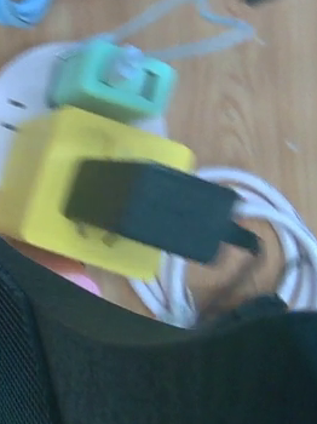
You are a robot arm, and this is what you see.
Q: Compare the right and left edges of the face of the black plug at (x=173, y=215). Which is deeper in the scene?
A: Right
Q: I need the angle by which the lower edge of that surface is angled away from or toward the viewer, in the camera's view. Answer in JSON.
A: {"direction": "away", "degrees": 5}
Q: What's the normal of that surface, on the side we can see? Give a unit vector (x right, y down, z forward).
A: [0.50, 0.06, -0.87]
